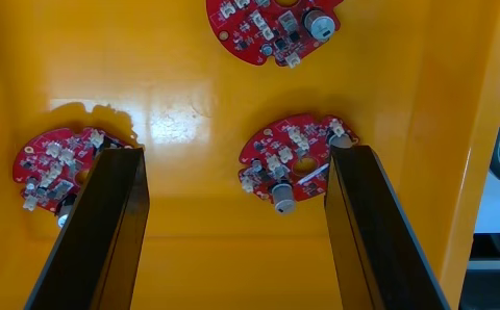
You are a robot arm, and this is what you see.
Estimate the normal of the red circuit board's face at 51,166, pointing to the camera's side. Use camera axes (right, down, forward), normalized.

x=0.14, y=0.70, z=-0.70

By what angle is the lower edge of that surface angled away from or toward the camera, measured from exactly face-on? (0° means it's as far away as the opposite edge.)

Away by 46°.

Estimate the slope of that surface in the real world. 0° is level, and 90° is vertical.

6°.

